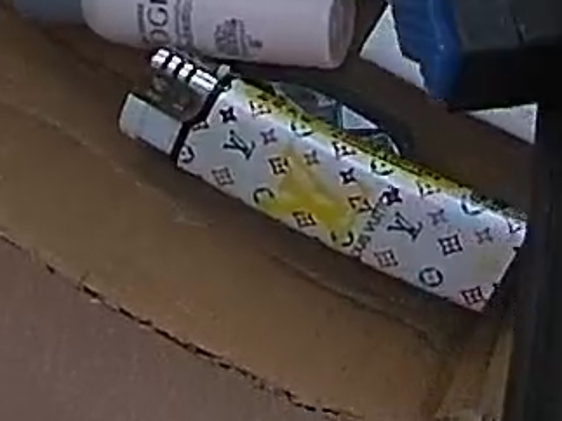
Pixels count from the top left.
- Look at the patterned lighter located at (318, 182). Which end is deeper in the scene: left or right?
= left
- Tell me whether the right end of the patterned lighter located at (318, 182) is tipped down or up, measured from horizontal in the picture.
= down
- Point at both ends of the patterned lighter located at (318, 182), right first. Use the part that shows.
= (509, 268) and (134, 80)
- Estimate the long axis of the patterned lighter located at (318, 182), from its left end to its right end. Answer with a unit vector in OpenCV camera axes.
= x=0.84, y=0.51, z=-0.17
